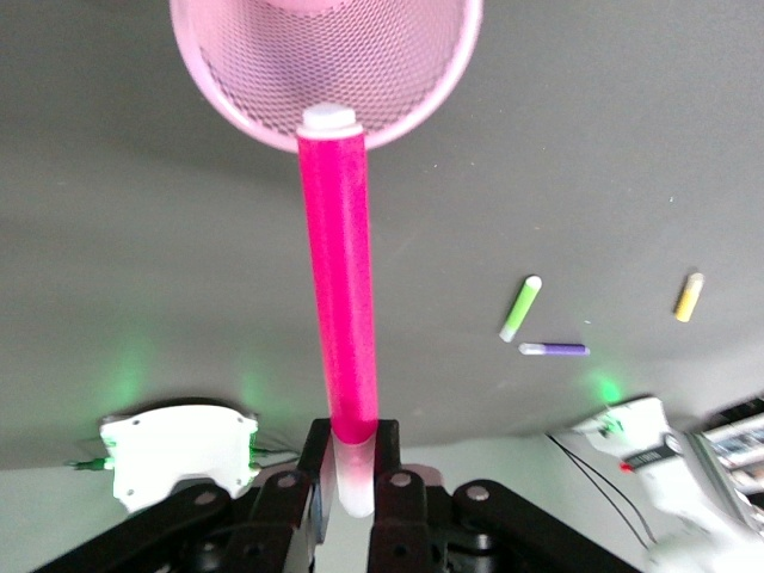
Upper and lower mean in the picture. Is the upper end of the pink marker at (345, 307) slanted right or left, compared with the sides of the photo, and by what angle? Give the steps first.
Ends: upper (330, 104); lower (362, 516)
Result: Left by 4°
